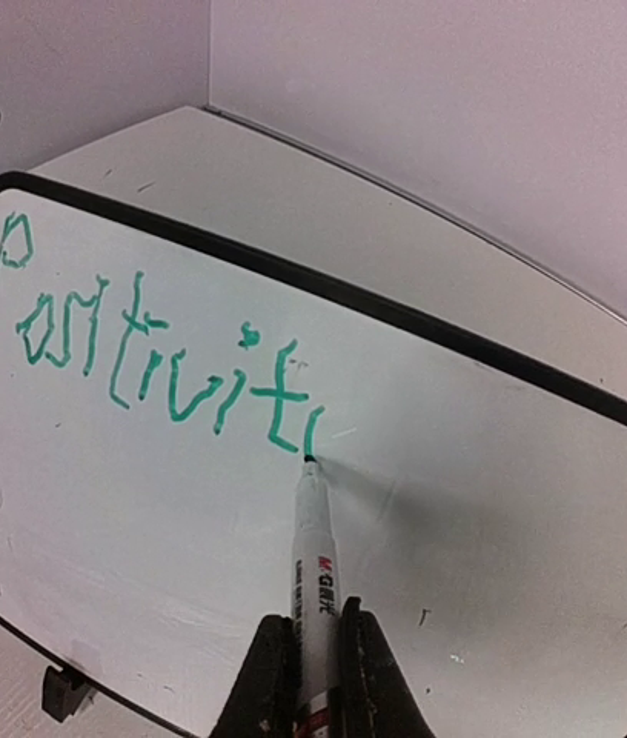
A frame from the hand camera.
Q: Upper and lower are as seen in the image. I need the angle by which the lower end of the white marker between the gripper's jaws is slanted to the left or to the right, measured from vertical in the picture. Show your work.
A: Ends: lower (319, 737); upper (312, 457)
Result: Right by 1°
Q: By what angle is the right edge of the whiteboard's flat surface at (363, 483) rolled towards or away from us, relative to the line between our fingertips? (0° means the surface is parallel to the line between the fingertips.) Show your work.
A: Normal (right, down, forward): x=-0.26, y=0.24, z=-0.93
Line between the fingertips: x=1.00, y=-0.01, z=0.00
Result: Towards by 15°
